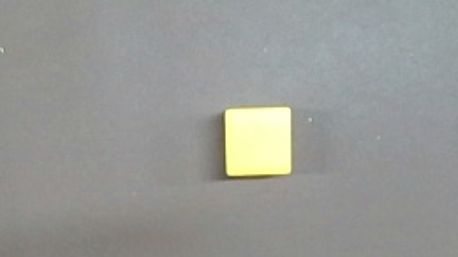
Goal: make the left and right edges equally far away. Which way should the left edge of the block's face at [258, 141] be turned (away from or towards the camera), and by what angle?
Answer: 0°.
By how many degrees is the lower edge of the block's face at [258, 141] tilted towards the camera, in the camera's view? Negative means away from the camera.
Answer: 1
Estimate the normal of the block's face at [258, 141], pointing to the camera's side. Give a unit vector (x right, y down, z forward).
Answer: (-0.04, -0.04, -1.00)
